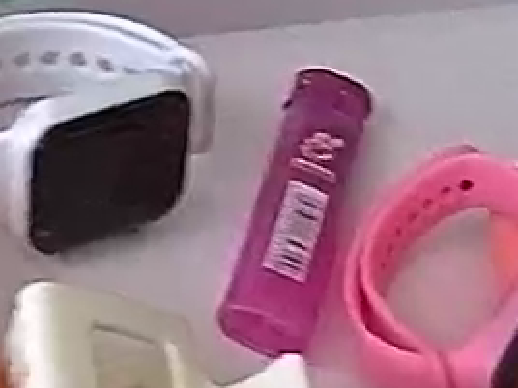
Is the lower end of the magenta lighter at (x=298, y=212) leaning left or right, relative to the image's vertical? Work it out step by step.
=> Ends: lower (x=259, y=353); upper (x=332, y=70)
Result: left
